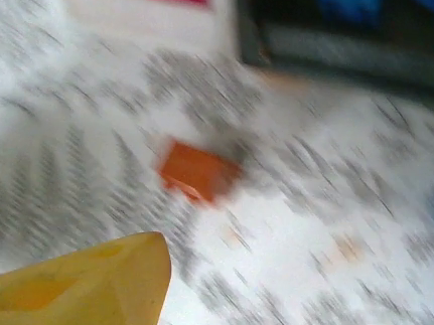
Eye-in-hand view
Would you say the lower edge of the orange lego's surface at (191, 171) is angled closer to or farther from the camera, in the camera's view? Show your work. Normal (right, down, forward): (-0.42, -0.16, -0.89)
Result: Closer.
